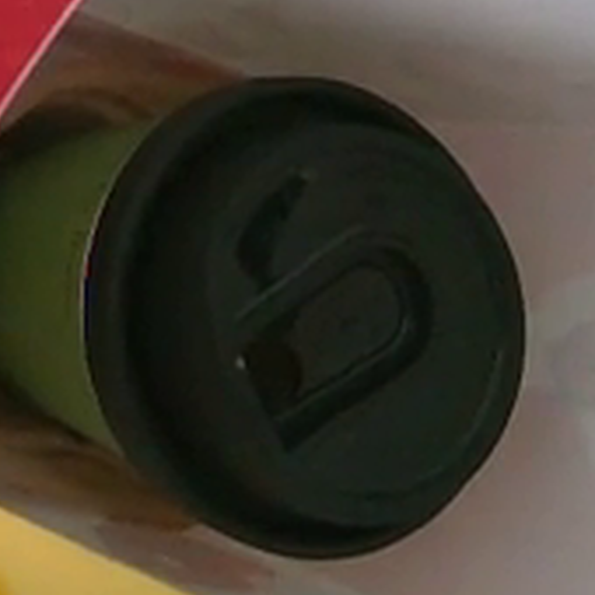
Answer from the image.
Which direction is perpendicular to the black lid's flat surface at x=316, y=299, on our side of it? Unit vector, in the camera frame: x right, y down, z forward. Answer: (0.52, 0.04, -0.85)
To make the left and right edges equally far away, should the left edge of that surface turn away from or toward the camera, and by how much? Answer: Turn it 32 degrees away from the camera.
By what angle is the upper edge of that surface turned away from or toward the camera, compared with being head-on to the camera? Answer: 3 degrees toward.
